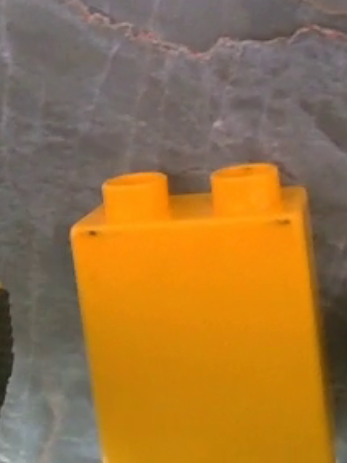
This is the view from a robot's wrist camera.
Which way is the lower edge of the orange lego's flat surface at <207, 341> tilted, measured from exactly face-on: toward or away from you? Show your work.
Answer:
Normal (right, down, forward): [-0.26, 0.29, -0.92]
Result: away from me
